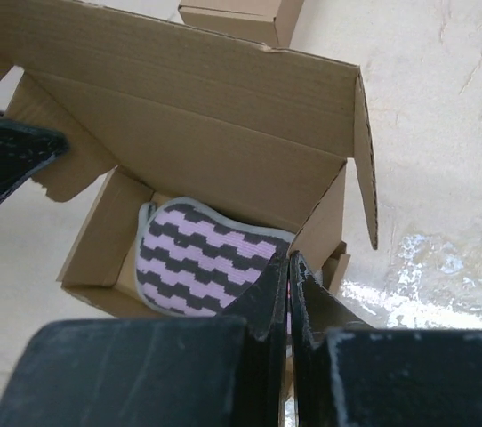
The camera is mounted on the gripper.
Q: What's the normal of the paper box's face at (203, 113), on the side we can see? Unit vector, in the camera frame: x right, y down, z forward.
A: x=-0.38, y=0.86, z=-0.35
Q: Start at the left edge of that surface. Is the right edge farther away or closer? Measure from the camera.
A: closer
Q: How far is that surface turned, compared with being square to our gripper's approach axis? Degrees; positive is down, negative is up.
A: 16
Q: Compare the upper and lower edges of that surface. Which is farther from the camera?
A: lower
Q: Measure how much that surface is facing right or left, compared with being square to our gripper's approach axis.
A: left by 19°
